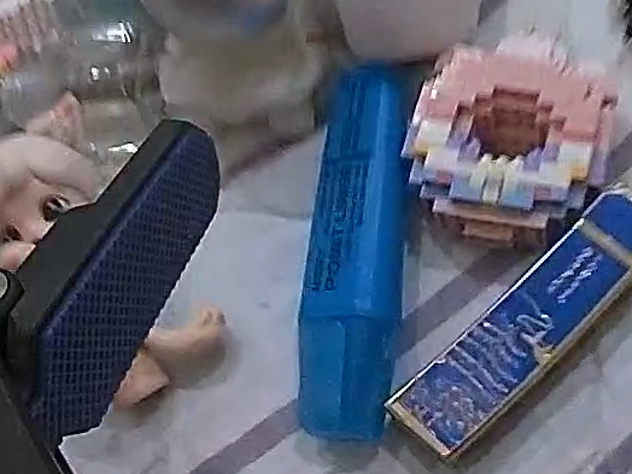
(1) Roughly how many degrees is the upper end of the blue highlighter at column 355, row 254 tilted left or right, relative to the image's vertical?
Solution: right by 5°
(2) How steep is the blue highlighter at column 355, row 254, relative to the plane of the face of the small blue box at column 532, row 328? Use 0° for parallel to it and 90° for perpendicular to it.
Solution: 4°
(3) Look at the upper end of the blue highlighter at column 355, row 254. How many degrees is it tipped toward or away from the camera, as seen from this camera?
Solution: away by 22°
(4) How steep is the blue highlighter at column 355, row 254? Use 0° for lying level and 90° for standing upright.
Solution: 2°
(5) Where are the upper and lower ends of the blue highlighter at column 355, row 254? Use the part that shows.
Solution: column 376, row 64 and column 342, row 441
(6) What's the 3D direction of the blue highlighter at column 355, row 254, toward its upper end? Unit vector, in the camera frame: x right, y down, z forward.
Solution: [0.13, -0.92, 0.36]
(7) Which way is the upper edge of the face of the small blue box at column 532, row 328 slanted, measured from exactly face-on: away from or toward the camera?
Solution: away
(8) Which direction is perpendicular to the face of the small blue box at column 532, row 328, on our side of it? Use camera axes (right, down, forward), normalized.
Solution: [-0.23, -0.31, -0.92]
